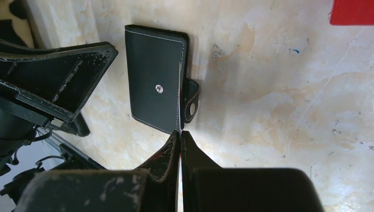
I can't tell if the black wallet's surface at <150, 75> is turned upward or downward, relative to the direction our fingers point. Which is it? Upward
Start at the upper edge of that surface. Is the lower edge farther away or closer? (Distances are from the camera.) Farther away
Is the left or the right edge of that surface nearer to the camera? The right edge
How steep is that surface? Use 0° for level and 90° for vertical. 6°
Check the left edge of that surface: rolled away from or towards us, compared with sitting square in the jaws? Away from us
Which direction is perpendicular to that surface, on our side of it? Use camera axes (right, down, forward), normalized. x=-0.52, y=0.34, z=-0.78
